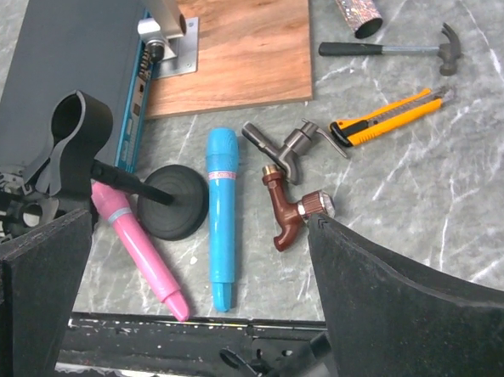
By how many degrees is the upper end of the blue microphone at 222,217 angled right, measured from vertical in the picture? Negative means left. 0
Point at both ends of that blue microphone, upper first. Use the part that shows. 222,127 and 222,311
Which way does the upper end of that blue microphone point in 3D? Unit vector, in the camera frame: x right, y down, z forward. (-0.01, -0.99, 0.15)
